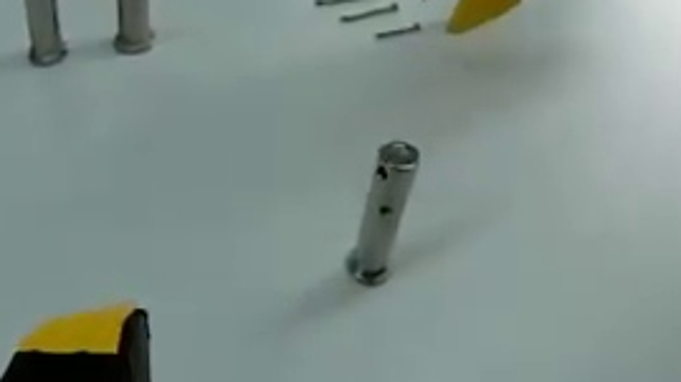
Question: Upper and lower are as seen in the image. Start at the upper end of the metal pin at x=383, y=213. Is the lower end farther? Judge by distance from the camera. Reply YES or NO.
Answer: YES

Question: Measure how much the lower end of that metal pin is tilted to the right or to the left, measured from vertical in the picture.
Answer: Left by 16 degrees.

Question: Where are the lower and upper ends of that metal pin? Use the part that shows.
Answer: x=362, y=283 and x=403, y=142

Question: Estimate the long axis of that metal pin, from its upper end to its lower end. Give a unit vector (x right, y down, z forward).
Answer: x=-0.14, y=0.69, z=0.71

